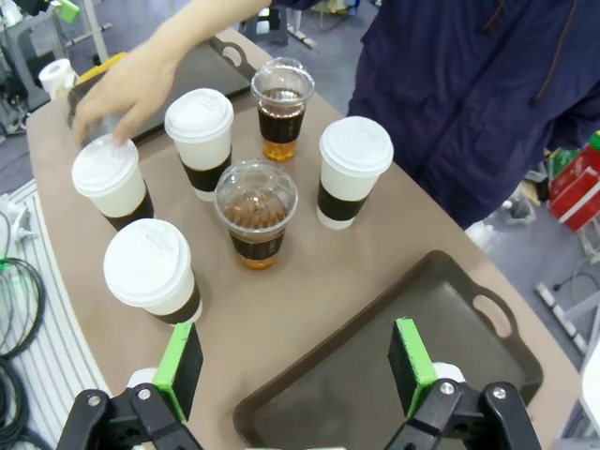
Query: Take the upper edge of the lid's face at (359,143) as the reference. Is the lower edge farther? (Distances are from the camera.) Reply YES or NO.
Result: NO
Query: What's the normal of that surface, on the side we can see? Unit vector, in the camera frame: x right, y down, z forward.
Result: (0.02, -0.44, -0.90)
